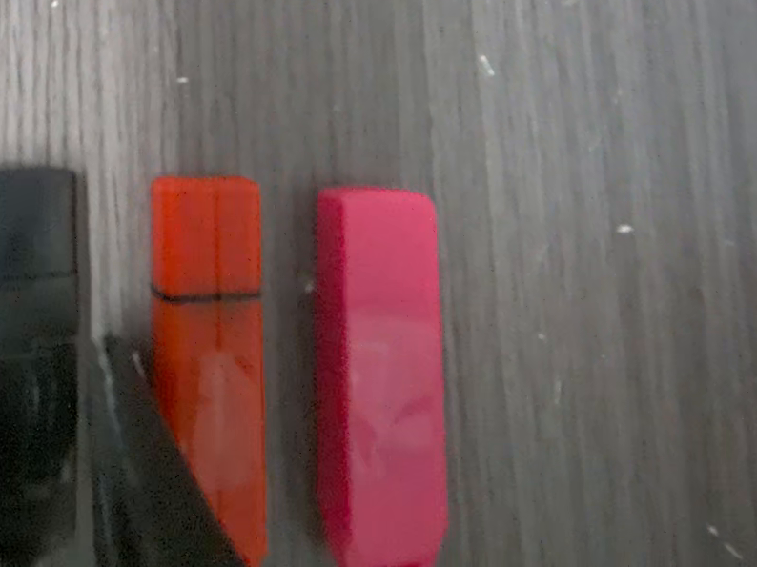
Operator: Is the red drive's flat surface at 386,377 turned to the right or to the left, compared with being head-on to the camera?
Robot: right
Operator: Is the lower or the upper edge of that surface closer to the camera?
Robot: upper
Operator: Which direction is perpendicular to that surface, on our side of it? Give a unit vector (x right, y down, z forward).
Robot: x=0.59, y=0.19, z=-0.78
